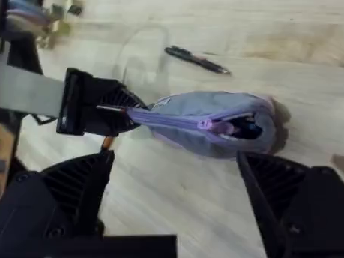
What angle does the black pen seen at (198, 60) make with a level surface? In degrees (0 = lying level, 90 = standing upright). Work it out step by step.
Ends: right (230, 74); left (165, 47)
Axis, left to right (right, down, forward): x=0.61, y=0.44, z=-0.66
Up: x=-0.70, y=-0.09, z=-0.70
Result: 0°
